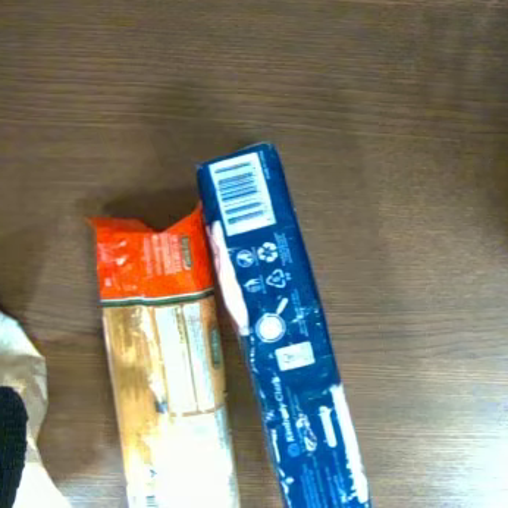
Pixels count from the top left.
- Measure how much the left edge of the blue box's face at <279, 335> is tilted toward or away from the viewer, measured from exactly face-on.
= 0°
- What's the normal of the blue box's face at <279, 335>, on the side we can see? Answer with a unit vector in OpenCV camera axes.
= [-0.06, 0.04, -1.00]
